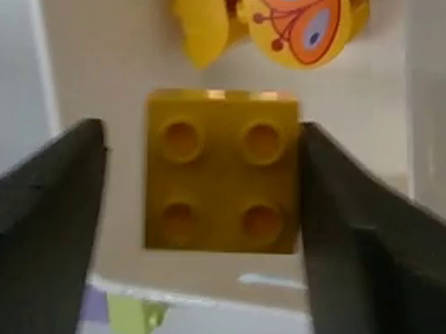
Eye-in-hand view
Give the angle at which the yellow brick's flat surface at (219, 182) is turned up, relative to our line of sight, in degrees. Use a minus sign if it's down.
-11
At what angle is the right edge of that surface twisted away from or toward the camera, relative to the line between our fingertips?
Toward by 2 deg
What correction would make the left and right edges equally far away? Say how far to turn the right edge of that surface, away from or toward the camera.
Turn it away from the camera by 3 deg
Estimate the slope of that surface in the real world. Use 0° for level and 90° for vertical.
25 deg
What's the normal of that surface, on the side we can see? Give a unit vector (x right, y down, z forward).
x=-0.05, y=0.17, z=-0.98
